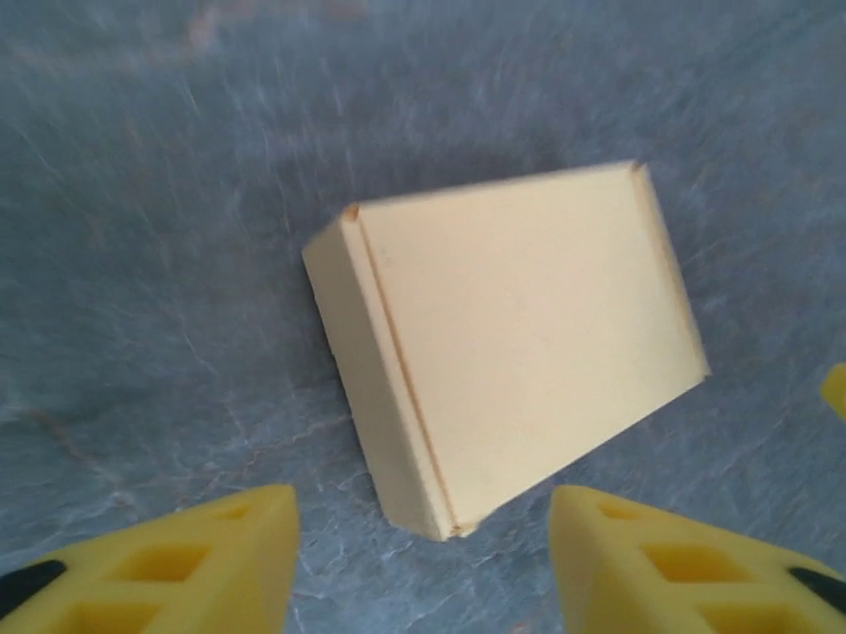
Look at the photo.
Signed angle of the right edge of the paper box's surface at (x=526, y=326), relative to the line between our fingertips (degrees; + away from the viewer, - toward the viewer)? 32
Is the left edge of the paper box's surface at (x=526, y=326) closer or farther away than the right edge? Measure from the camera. Closer
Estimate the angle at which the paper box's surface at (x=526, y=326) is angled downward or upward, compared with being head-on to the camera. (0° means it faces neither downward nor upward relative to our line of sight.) Up by 12 degrees
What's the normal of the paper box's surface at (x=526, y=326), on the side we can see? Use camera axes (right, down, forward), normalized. [0.51, -0.17, -0.84]
